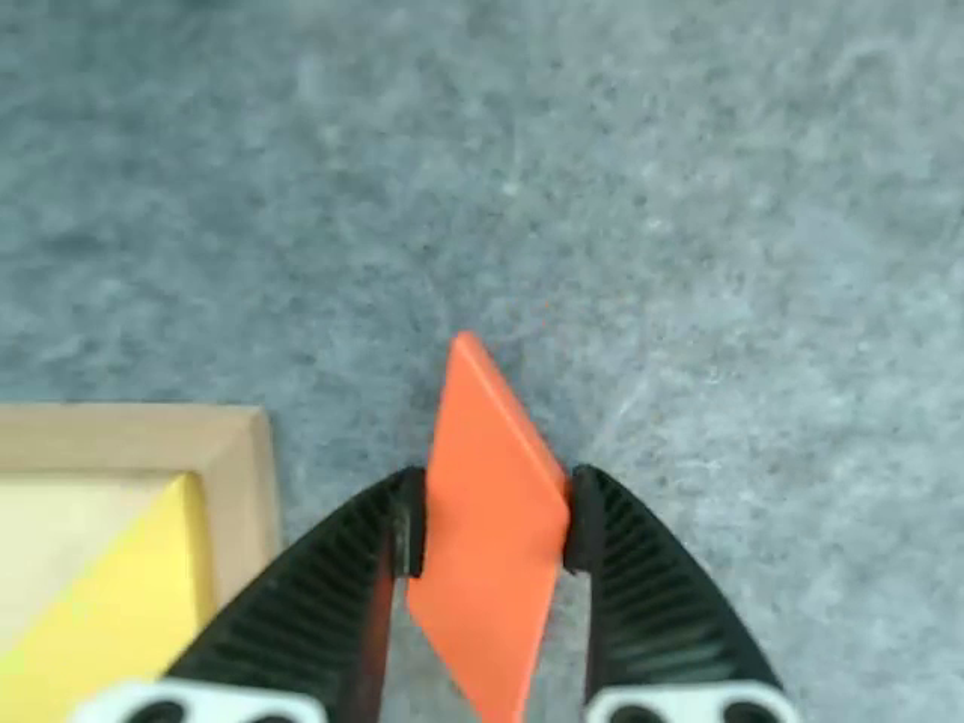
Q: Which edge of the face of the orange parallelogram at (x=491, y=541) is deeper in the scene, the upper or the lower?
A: The lower edge
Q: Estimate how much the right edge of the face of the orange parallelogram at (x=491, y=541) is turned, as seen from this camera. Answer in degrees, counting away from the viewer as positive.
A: -21
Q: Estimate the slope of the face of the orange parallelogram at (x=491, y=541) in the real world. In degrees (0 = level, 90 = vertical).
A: 15°
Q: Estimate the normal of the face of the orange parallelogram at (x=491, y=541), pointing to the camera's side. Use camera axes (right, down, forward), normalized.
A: (-0.32, 0.29, -0.90)
